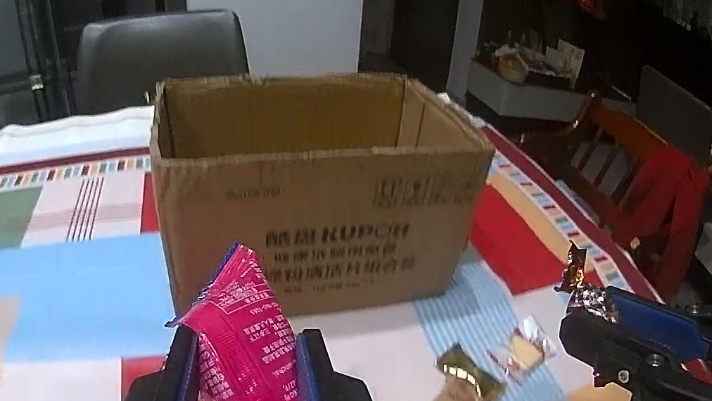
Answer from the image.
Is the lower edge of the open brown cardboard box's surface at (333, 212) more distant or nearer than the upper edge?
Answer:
more distant
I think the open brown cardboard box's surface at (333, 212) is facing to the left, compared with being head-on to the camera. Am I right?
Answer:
no
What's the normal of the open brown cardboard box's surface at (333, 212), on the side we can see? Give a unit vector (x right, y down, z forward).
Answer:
x=0.31, y=0.58, z=-0.76
